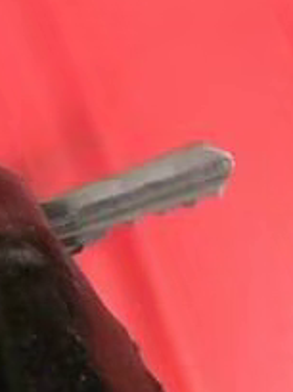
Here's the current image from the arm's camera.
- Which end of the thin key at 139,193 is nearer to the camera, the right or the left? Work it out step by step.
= Ends: left 50,225; right 233,159
Axis, right to left (right, down, forward): [-0.91, 0.35, -0.20]
Result: Left
